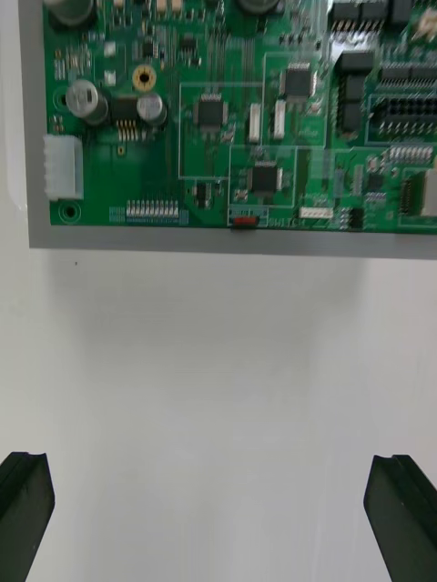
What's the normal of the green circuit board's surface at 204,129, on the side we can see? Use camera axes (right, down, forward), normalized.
[-0.06, 0.15, -0.99]

